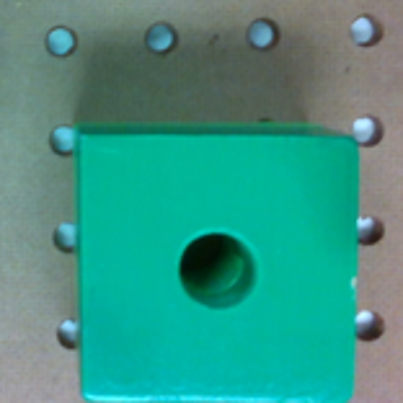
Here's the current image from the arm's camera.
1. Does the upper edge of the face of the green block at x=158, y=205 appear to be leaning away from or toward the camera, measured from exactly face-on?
toward the camera
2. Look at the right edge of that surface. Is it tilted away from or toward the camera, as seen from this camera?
away from the camera
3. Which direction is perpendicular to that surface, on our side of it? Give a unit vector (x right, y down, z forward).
(0.21, 0.20, -0.96)
